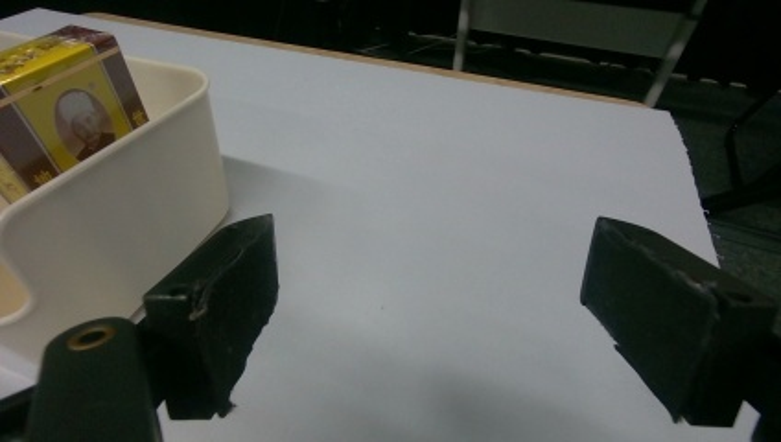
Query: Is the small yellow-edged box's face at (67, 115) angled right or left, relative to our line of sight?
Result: Right
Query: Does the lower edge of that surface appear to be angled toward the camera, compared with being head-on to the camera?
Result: No
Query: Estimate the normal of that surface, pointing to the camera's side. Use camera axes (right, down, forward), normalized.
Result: x=0.94, y=0.28, z=-0.19
